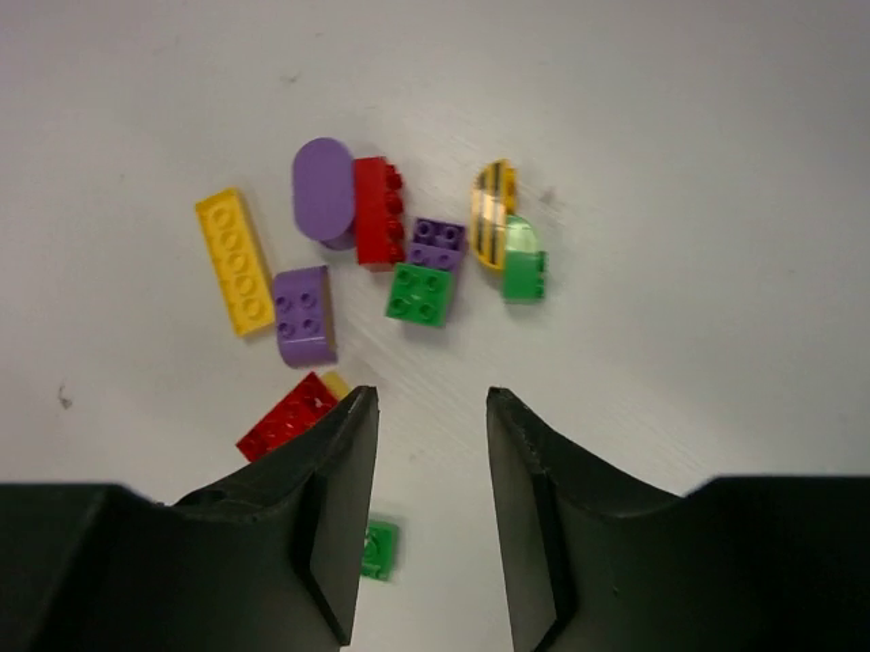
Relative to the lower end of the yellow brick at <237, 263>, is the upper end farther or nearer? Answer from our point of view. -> farther
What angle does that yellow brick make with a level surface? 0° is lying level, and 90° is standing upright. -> 1°
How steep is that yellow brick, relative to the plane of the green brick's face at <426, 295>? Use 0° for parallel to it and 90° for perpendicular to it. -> 0°
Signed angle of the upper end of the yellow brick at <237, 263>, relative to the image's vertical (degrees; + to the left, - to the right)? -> 17
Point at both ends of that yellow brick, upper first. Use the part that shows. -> <215, 191> and <258, 331>
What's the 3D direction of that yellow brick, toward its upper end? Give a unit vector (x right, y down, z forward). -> x=-0.33, y=-0.94, z=0.11
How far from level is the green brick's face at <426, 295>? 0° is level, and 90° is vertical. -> 1°
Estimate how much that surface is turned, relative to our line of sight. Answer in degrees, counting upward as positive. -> 6
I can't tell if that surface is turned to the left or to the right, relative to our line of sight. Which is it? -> left
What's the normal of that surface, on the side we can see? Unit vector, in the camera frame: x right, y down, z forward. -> x=-0.14, y=-0.05, z=-0.99
